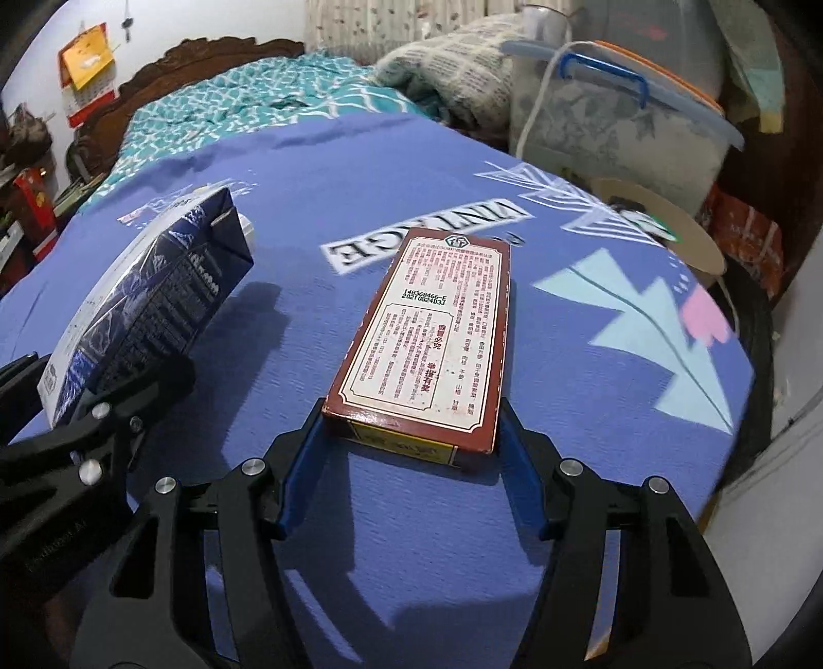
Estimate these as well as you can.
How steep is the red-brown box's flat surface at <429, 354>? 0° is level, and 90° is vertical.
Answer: 3 deg
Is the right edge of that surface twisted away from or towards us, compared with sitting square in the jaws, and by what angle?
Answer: 2 deg towards us
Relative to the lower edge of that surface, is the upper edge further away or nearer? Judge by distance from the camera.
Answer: further away
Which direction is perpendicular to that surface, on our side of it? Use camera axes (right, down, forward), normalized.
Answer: [-0.03, -0.63, -0.78]
